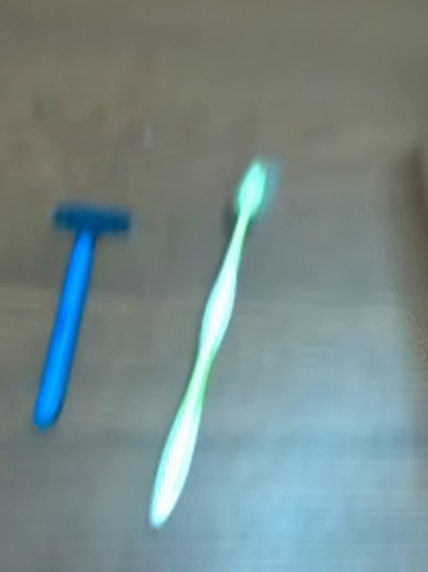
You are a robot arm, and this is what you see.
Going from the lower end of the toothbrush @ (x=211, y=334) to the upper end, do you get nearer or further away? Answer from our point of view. further away
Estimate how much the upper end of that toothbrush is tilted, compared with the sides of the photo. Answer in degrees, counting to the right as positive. 16
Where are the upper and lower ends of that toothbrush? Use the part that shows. (x=260, y=159) and (x=157, y=528)
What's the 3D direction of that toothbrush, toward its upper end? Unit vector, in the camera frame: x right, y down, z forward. (0.25, -0.90, 0.36)
